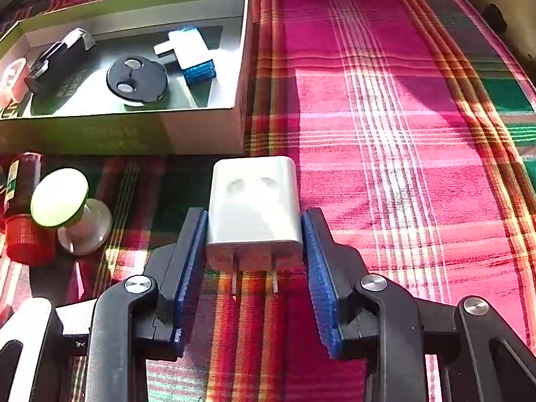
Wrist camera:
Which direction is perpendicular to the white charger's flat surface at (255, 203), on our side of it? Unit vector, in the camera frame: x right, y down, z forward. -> x=0.00, y=-0.52, z=-0.85
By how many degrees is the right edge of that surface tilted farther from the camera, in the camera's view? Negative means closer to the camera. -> -2
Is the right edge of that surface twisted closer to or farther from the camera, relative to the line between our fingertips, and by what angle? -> 2 deg closer to the camera.
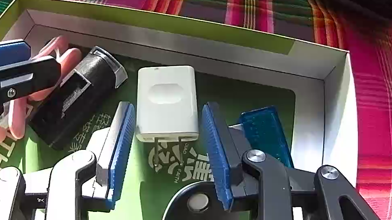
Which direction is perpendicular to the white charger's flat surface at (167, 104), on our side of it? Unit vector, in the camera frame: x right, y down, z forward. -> x=0.04, y=-0.32, z=-0.95
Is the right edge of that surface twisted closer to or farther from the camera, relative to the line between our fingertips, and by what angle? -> 4 deg closer to the camera.
